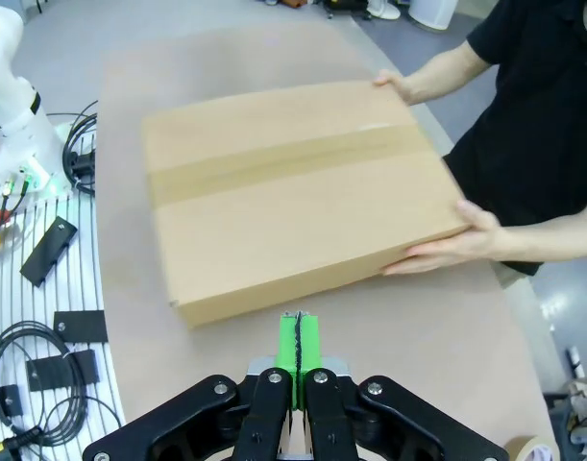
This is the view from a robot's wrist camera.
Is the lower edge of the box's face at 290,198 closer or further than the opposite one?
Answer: Closer
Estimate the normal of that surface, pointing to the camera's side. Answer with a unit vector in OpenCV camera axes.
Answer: [0.11, -0.42, -0.90]
